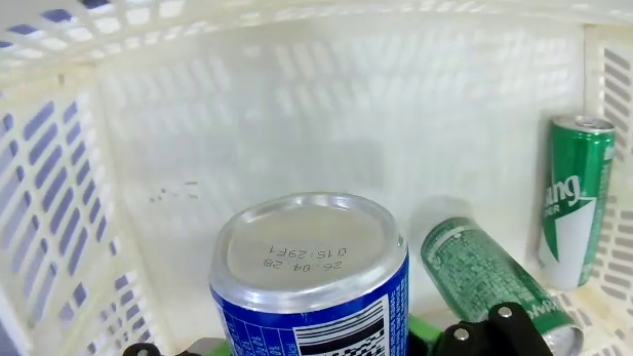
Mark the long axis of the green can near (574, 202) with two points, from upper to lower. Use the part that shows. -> (583, 115) and (556, 288)
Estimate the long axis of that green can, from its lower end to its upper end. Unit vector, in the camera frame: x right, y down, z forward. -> [-0.11, -0.94, -0.33]
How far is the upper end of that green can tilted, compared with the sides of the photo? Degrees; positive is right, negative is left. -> 9
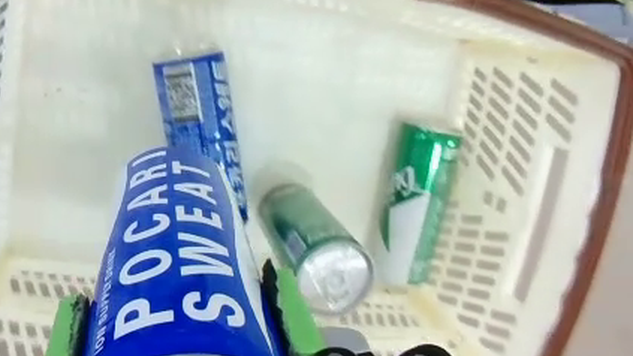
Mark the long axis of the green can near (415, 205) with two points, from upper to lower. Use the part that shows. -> (431, 124) and (395, 286)
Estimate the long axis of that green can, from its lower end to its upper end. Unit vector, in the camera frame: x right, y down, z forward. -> [0.16, -0.96, -0.21]
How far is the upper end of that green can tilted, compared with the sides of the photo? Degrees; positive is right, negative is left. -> 12
